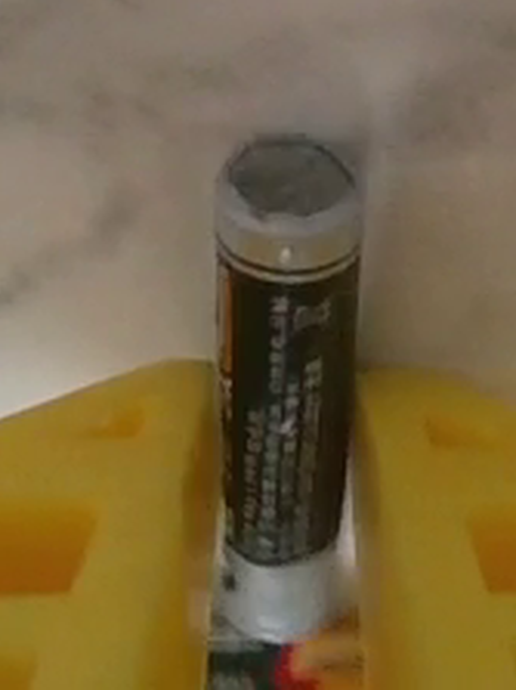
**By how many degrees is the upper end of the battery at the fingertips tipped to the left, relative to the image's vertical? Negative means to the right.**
-2

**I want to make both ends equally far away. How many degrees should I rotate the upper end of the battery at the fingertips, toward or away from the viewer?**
Turn it away from the viewer by 47°.

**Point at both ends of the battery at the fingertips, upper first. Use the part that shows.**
x=290, y=137 and x=276, y=642

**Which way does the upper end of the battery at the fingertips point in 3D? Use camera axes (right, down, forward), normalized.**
[0.01, -0.72, -0.69]

